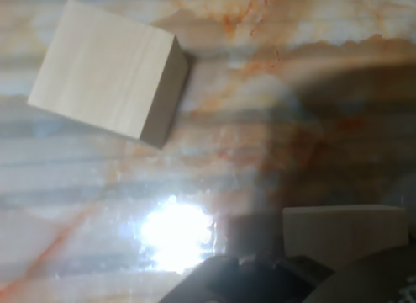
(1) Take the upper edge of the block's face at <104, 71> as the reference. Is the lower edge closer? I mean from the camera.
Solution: yes
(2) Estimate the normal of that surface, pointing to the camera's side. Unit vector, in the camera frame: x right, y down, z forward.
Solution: (-0.04, -0.08, -1.00)
